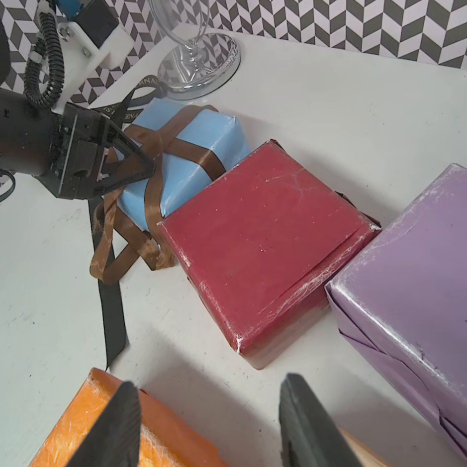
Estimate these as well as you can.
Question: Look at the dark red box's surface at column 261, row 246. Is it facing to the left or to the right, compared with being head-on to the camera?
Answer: left

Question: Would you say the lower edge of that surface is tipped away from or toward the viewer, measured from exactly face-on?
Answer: toward

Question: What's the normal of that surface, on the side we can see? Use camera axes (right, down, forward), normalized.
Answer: [-0.20, -0.51, -0.83]

